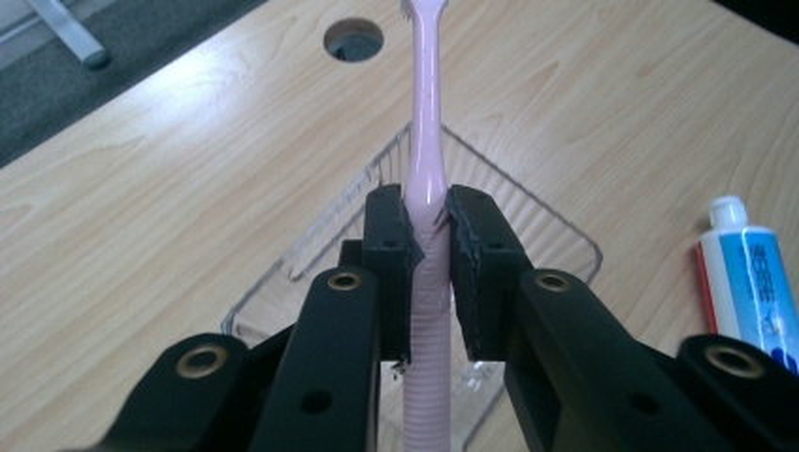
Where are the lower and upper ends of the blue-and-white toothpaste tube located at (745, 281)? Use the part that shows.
(771, 372) and (722, 198)

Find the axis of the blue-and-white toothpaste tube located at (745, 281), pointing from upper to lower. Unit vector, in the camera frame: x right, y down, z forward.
[-0.06, 0.92, -0.38]

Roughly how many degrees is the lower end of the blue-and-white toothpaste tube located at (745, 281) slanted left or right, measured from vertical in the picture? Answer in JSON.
{"direction": "right", "degrees": 16}

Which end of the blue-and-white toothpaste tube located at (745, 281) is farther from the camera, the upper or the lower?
upper

